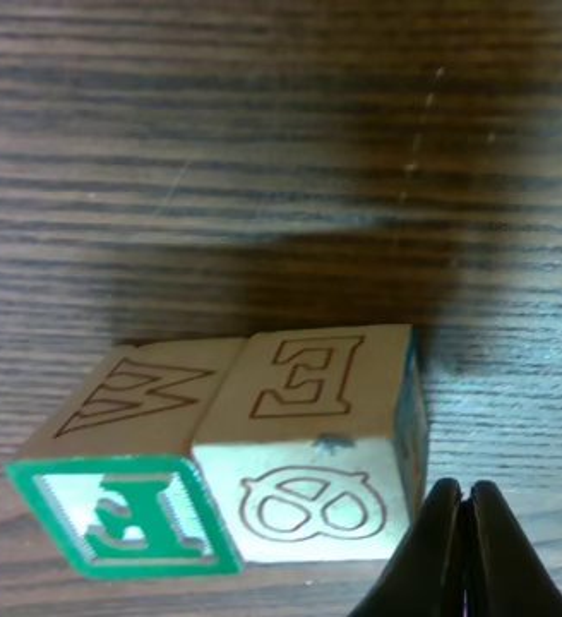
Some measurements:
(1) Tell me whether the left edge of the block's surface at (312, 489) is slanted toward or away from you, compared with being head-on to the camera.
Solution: Away from me.
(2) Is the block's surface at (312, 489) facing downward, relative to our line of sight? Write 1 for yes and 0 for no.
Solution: 1
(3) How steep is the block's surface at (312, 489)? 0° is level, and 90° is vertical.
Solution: 3°.
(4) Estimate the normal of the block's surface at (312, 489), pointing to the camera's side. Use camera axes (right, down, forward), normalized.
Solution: x=-0.28, y=0.48, z=-0.83
